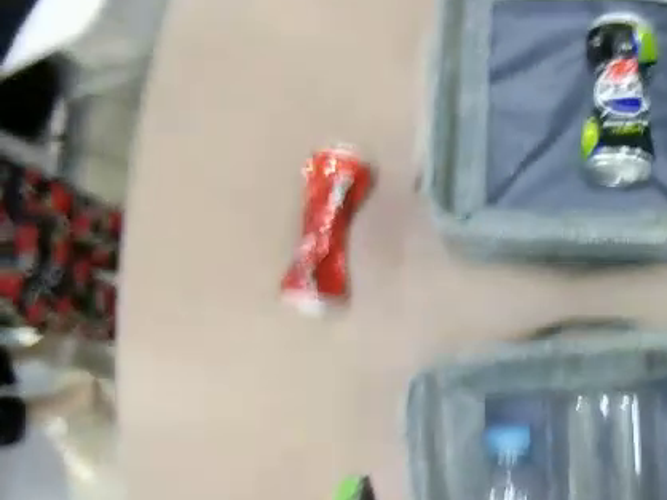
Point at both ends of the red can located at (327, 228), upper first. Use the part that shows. (346, 145) and (311, 312)
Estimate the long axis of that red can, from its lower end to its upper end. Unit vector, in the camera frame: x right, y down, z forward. x=0.19, y=-0.96, z=0.19
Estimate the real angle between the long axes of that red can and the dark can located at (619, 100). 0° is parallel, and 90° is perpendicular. 3°
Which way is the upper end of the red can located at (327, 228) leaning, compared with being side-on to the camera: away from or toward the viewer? away
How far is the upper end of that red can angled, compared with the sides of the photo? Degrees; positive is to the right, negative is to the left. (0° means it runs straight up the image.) 12
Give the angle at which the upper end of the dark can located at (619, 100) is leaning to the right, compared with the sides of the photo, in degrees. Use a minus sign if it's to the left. 1
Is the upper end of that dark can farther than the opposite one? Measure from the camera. yes
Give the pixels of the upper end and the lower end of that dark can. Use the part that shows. (620, 13) and (617, 187)
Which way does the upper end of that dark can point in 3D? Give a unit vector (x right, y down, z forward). x=0.15, y=-0.96, z=0.23
